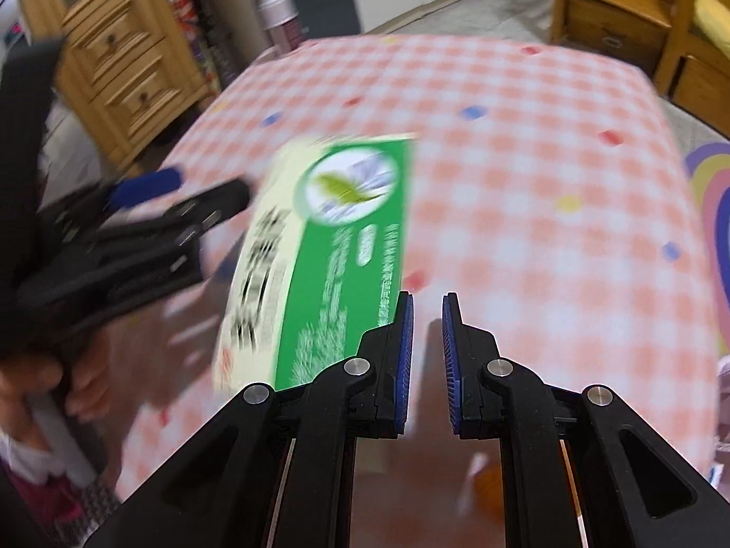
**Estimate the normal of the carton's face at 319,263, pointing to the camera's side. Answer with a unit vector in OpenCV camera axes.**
x=-0.22, y=-0.45, z=-0.87

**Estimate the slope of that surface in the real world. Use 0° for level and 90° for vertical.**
2 degrees.

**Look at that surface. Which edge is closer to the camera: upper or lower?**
Lower.

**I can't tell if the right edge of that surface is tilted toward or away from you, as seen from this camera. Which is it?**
Toward.

